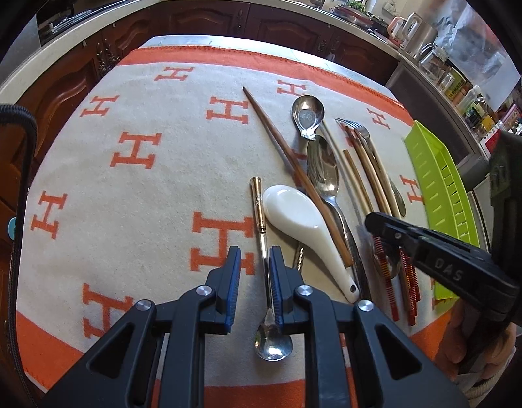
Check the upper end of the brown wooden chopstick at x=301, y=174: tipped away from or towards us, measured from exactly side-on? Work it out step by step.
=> Ends: upper x=242, y=87; lower x=351, y=265
Axis, lower to upper (right, down, forward): [-0.39, -0.83, 0.39]
Result: away from us
